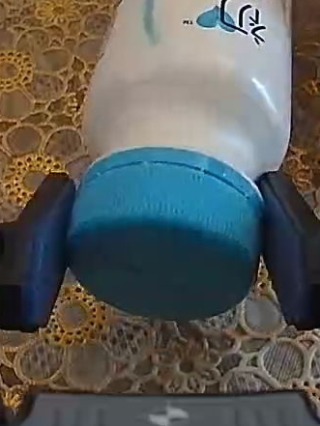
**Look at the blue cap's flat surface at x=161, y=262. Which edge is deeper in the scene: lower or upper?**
Lower.

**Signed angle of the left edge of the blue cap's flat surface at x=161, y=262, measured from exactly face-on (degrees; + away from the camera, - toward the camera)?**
8

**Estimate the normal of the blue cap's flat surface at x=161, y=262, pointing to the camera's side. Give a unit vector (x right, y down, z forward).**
[-0.10, 0.70, -0.71]

